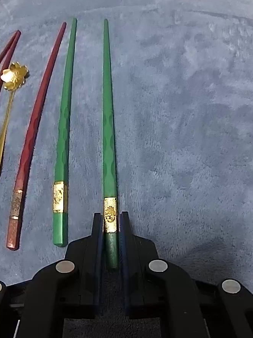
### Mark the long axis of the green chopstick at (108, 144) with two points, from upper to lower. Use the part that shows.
(105, 19) and (112, 270)

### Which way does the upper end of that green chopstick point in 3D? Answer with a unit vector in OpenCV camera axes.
[-0.06, -0.89, 0.45]

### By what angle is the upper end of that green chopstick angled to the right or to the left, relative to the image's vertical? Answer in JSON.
{"direction": "left", "degrees": 2}

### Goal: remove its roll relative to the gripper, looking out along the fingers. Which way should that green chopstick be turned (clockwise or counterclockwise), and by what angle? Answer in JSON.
{"turn": "CW", "degrees": 2}

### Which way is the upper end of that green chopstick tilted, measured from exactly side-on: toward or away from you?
Away.

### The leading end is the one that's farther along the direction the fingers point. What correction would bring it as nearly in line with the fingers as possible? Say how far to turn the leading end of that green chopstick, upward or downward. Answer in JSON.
{"turn": "down", "degrees": 47}

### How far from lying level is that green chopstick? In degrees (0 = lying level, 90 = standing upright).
3°.

